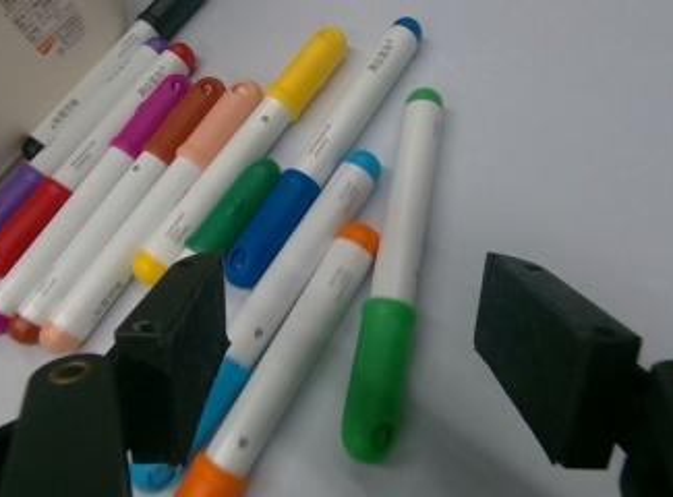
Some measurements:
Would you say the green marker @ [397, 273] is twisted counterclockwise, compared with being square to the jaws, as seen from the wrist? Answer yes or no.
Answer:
no
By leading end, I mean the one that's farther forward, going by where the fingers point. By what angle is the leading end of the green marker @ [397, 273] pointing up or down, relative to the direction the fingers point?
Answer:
up by 46°
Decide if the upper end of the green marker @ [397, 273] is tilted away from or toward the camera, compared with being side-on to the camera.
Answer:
away from the camera
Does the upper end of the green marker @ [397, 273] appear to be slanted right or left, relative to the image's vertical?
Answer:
right
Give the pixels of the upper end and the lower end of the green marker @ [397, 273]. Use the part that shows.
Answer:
[429, 88] and [363, 461]
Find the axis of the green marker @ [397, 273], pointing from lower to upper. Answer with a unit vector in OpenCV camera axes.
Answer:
x=0.21, y=-0.86, z=0.46
